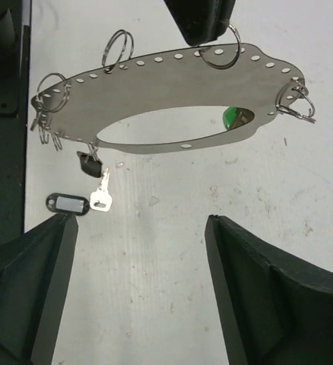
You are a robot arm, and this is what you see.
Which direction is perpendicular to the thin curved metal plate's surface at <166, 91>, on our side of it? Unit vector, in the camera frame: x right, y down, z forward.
(0.04, 0.85, -0.52)

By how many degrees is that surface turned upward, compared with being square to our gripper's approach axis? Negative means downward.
-8

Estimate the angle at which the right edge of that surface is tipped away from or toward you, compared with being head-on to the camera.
Away by 3°.

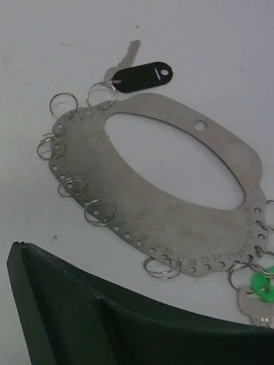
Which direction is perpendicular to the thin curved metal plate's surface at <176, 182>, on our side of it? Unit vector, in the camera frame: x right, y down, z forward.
(0.33, -0.30, -0.89)

